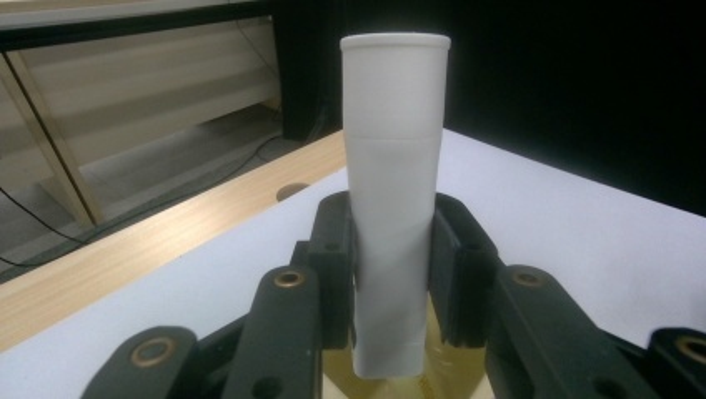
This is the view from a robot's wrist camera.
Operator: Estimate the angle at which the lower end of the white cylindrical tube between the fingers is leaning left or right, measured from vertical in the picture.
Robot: 0 deg
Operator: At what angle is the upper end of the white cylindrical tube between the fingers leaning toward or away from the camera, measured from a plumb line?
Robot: 19 deg away
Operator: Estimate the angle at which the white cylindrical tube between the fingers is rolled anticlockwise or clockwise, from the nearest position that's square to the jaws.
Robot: 2 deg anticlockwise
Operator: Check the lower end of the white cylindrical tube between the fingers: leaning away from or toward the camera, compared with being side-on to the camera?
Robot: Away
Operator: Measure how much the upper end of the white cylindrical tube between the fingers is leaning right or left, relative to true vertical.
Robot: 8 deg left
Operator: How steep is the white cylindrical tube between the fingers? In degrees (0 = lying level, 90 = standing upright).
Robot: 69 deg
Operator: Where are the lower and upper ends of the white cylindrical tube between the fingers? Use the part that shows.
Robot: (x=392, y=378) and (x=391, y=33)
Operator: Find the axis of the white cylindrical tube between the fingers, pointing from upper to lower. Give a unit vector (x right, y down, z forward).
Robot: (0.03, 0.96, 0.28)
